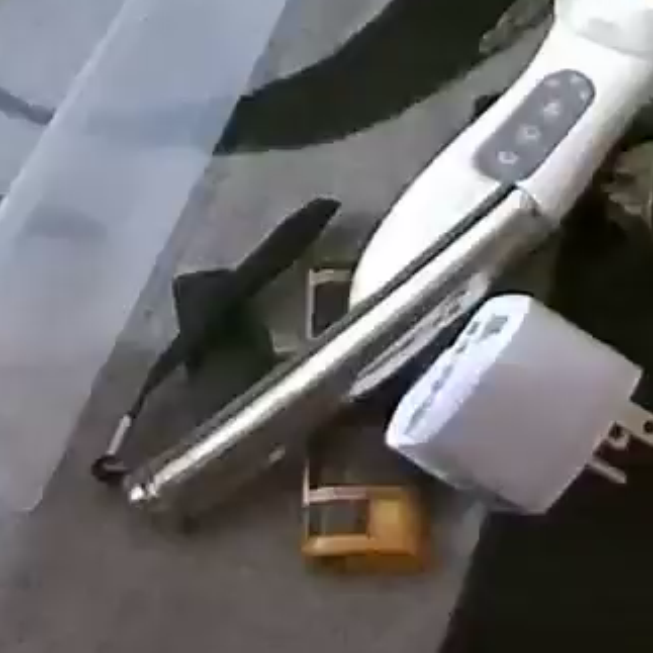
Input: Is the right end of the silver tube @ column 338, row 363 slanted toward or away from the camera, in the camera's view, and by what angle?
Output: toward the camera by 3 degrees
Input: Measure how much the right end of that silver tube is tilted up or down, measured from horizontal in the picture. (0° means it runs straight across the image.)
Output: up by 40 degrees
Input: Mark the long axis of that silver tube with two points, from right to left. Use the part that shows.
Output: column 527, row 195 and column 142, row 517
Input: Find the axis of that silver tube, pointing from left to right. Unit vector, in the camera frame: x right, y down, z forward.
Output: x=0.74, y=-0.67, z=-0.04
